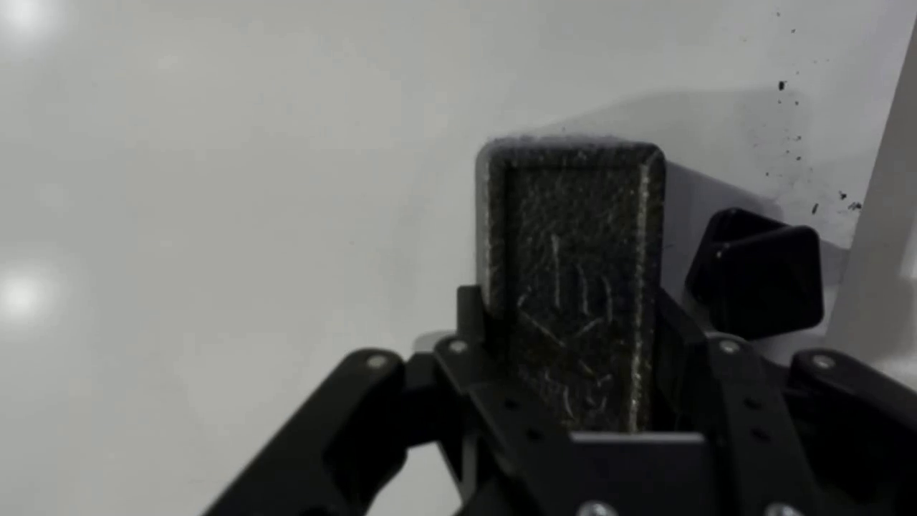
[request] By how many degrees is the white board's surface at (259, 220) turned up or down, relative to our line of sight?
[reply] down by 7 deg
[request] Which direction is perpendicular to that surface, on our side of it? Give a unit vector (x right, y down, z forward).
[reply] [0.06, 0.19, -0.98]
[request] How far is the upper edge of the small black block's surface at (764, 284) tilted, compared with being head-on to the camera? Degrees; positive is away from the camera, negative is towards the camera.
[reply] -9
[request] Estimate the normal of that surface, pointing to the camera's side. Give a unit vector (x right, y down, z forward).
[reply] [0.02, 0.10, -1.00]
